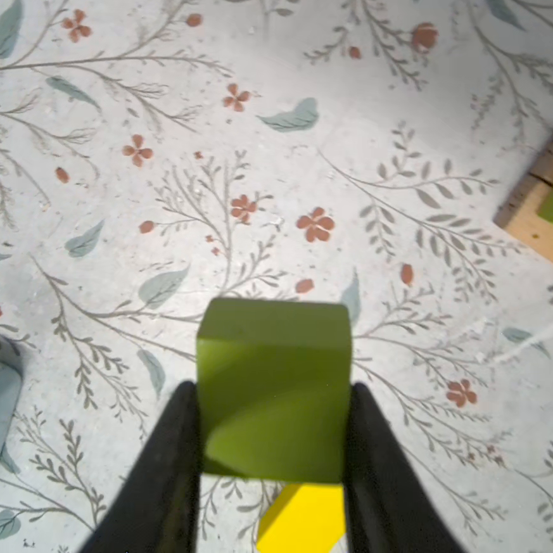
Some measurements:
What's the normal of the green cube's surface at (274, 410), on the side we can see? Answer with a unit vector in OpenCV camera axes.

[-0.10, 0.46, -0.88]

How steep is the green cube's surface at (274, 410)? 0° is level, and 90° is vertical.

5 degrees

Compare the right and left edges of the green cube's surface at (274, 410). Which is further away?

the left edge

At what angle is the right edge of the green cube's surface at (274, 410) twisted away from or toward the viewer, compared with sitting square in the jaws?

toward the viewer by 7 degrees

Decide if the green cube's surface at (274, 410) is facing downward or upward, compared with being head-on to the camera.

downward

